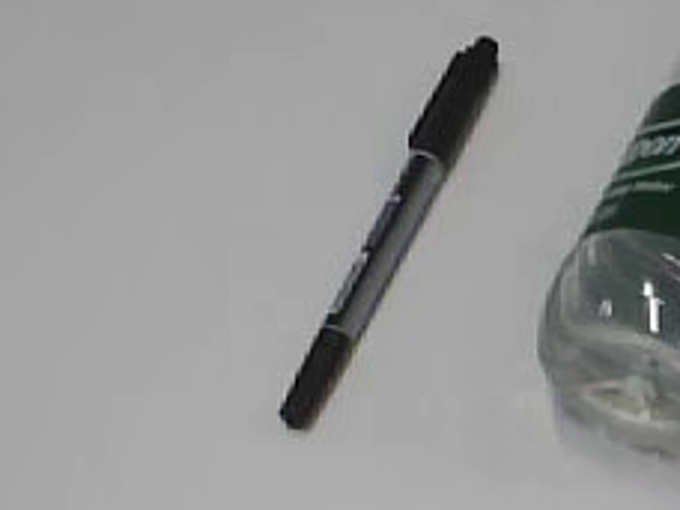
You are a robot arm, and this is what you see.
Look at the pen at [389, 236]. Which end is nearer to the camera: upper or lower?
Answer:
the lower end
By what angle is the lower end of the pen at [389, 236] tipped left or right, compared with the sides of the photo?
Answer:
27° left
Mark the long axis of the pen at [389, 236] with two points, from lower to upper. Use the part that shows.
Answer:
[290, 427] and [490, 39]
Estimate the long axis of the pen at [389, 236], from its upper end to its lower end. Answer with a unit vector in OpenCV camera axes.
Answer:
[-0.41, 0.76, -0.50]
